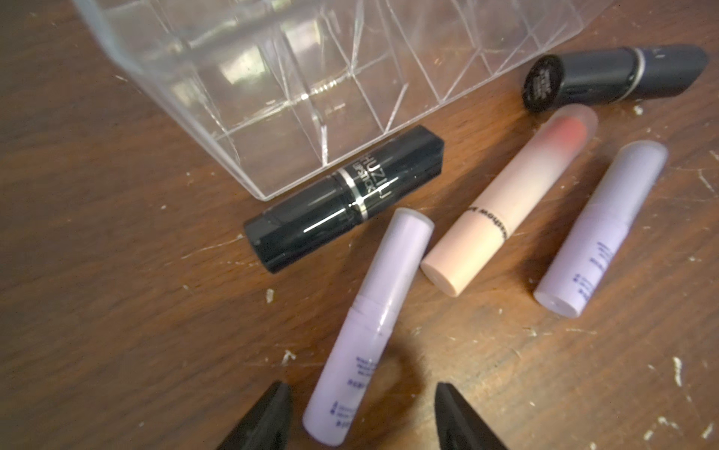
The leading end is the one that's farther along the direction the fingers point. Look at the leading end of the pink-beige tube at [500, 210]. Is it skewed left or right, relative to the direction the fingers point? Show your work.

Ends: upper [587, 106]; lower [436, 286]
Axis, lower to upper (right, down, forward): (0.70, -0.68, 0.22)
Fingers: (0.00, -0.39, 0.92)
Result: Right.

